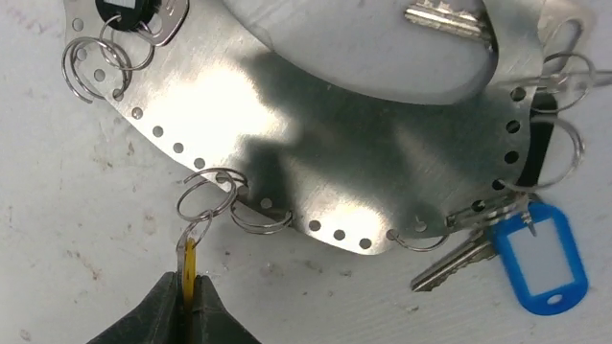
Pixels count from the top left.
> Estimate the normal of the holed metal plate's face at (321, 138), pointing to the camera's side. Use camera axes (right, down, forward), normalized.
[0.01, 0.25, -0.97]
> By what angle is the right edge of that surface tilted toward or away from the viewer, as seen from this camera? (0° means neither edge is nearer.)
3 degrees away
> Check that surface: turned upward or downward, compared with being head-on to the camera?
down
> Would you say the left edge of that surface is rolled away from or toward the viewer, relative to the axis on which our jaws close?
away
